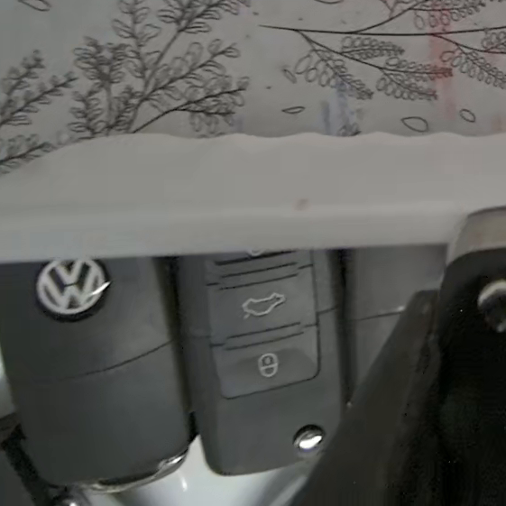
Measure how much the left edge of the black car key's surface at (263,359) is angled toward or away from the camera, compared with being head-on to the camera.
7 degrees away from the camera
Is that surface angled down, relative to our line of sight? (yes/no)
yes
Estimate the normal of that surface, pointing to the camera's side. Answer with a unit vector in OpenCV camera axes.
x=-0.14, y=0.49, z=-0.86
